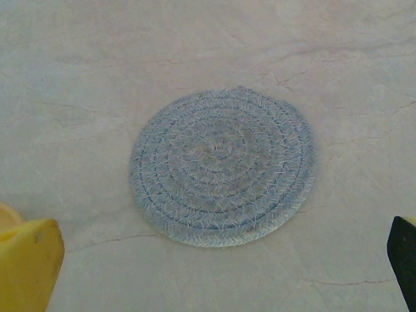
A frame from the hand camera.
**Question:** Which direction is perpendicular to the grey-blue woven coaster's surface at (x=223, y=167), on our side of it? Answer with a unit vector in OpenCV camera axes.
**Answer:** x=-0.16, y=-0.54, z=-0.83

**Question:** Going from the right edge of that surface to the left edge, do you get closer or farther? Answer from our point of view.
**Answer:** farther

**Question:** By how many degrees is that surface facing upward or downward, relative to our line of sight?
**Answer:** 31° up

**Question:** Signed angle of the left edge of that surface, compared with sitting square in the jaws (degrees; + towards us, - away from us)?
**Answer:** -7

